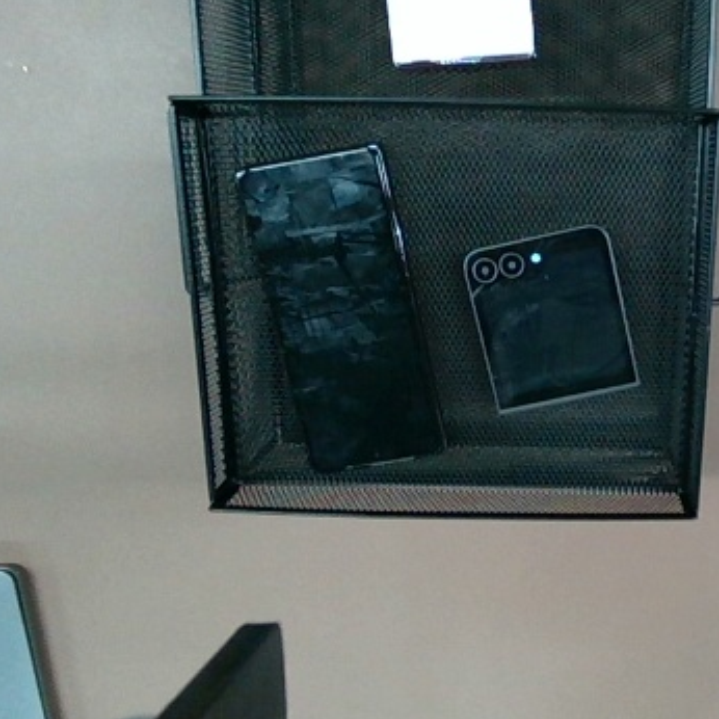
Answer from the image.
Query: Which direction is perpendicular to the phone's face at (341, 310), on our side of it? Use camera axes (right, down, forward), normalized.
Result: [-0.23, 0.22, -0.95]
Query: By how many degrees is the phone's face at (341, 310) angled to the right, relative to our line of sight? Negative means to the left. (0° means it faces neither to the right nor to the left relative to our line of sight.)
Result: -15
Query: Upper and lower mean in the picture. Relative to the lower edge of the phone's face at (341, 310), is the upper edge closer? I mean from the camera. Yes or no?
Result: yes
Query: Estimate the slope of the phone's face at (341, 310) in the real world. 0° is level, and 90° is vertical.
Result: 2 degrees
